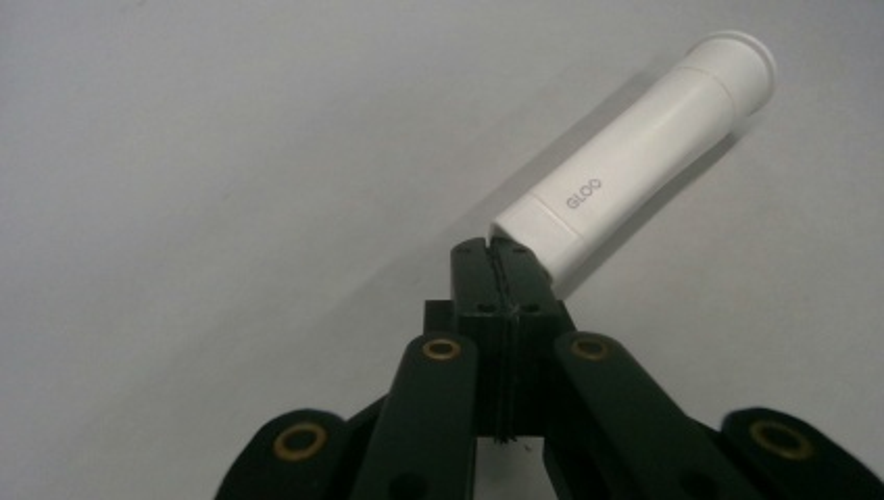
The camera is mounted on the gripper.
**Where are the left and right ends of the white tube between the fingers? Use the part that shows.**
(517, 261) and (762, 45)

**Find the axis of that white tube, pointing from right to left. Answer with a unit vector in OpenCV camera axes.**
x=-0.75, y=0.63, z=-0.17

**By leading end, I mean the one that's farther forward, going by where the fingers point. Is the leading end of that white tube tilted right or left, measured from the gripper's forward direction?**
right

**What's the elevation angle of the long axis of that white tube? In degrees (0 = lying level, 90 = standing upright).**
6°

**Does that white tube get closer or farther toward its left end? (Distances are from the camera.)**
closer

